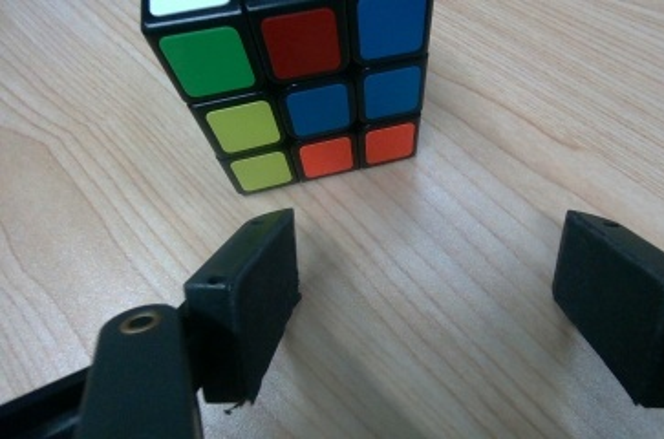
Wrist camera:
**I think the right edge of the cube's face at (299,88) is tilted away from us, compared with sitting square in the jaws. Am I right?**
yes

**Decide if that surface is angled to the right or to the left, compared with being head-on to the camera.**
right

